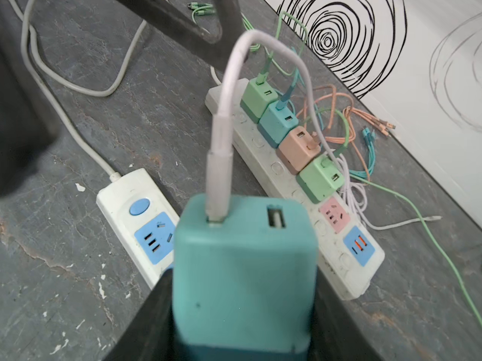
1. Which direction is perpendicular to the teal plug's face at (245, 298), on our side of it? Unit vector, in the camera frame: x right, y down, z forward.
x=-0.02, y=0.34, z=-0.94
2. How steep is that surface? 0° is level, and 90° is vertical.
50 deg
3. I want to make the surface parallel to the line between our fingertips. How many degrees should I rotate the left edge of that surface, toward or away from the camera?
turn it 2 deg toward the camera
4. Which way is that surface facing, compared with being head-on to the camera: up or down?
down
